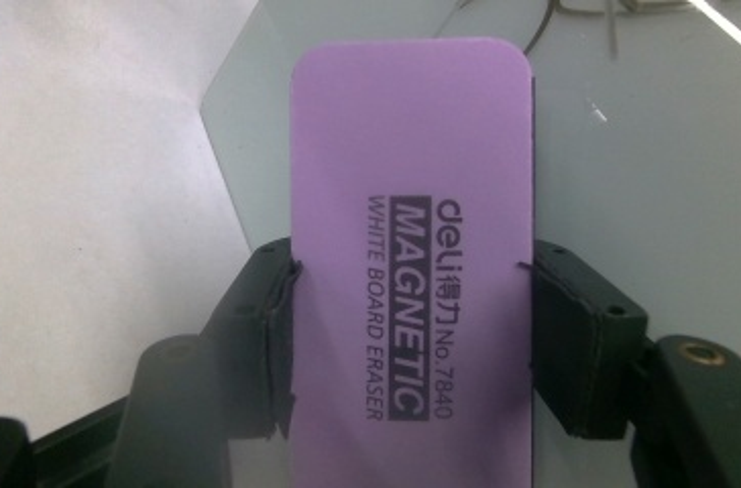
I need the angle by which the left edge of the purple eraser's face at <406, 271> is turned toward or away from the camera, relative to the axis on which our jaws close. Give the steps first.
Normal (right, down, forward): (-0.12, 0.01, -0.99)
Line between the fingertips: (1.00, 0.01, 0.01)
Result: away from the camera by 8 deg
